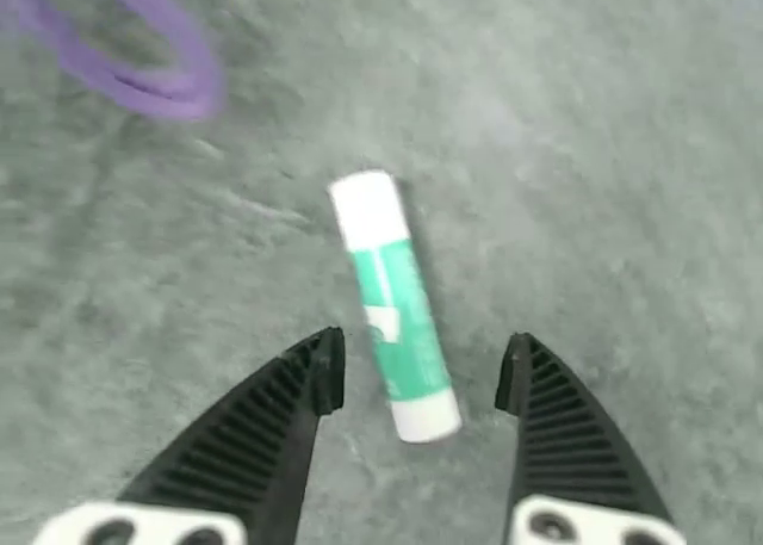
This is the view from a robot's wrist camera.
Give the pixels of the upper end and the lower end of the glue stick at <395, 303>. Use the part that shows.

<362, 171> and <431, 441>

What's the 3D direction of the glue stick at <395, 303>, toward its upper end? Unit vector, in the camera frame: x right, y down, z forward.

(-0.25, -0.97, 0.04)

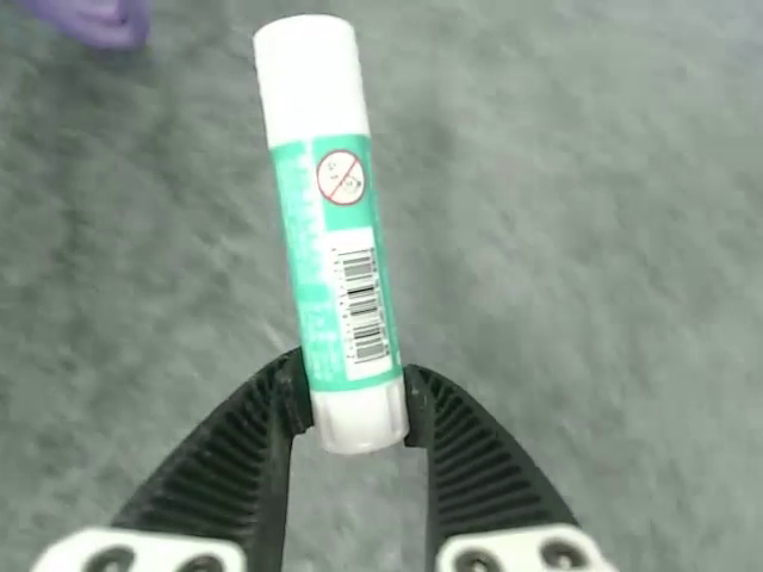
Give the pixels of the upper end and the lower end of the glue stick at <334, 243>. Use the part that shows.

<297, 16> and <367, 452>

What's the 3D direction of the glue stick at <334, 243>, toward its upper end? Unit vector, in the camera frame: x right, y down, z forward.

(-0.15, -0.98, -0.10)

